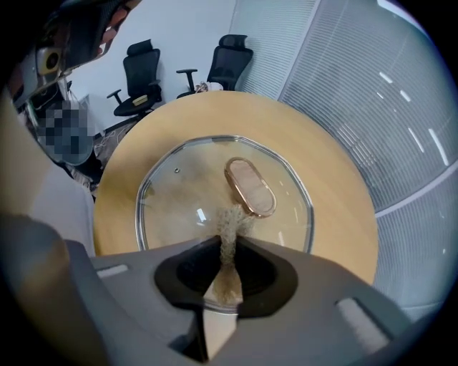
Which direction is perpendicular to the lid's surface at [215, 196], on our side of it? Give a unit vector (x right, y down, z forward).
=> (0.17, -0.46, -0.87)
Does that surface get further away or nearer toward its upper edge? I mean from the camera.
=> further away
